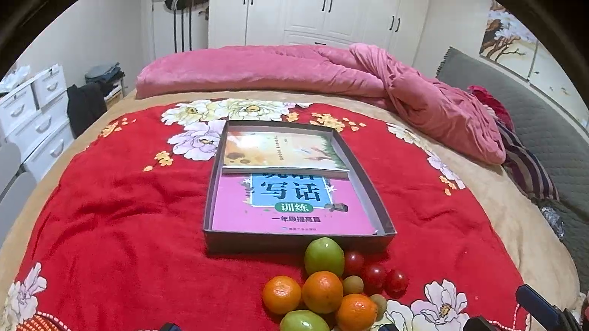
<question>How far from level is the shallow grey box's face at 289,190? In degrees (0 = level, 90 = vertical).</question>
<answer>0°</answer>
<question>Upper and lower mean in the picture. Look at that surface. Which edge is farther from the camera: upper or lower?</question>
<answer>the upper edge</answer>
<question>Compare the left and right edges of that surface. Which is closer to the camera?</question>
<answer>the left edge</answer>
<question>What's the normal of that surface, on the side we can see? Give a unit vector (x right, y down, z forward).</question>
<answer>[0.16, -0.81, -0.56]</answer>
